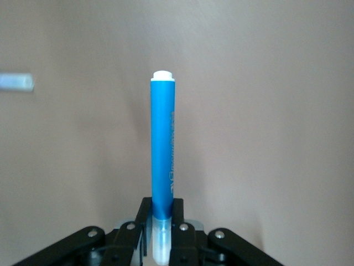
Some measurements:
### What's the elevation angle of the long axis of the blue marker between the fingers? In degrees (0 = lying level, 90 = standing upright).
1°

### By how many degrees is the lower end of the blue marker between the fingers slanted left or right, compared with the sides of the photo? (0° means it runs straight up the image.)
left by 1°

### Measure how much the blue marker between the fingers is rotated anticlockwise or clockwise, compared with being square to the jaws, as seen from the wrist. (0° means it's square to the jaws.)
clockwise by 2°

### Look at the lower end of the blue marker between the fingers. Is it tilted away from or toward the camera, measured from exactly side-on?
away from the camera

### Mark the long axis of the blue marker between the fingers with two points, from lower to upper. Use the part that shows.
column 161, row 265 and column 163, row 71

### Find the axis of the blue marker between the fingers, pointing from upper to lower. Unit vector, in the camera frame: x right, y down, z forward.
[-0.03, 0.98, 0.20]

